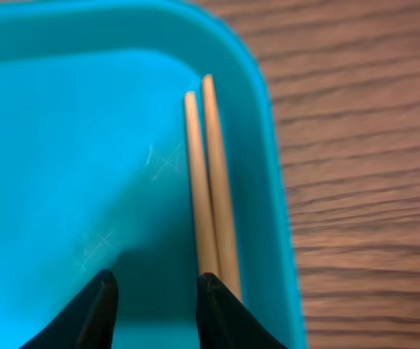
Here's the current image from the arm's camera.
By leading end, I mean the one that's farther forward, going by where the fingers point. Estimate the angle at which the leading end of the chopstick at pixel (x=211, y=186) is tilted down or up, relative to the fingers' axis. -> 55° up
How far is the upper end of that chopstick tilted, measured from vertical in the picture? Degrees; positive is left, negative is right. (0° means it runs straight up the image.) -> 6
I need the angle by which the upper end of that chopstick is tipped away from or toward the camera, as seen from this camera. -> 7° away
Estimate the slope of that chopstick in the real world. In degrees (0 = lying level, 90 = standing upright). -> 2°
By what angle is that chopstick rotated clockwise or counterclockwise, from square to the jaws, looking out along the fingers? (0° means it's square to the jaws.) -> 6° counterclockwise
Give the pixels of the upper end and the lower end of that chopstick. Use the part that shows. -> (x=199, y=76) and (x=222, y=301)
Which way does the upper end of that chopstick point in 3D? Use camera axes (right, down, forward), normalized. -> [-0.10, -0.99, 0.14]
